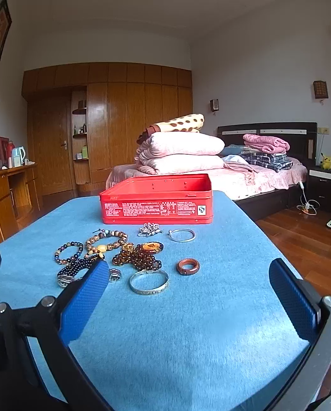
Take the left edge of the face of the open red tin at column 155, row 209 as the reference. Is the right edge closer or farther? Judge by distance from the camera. closer
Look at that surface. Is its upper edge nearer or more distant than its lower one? nearer
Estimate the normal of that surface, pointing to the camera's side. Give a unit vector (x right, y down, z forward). [-0.17, 0.28, -0.95]
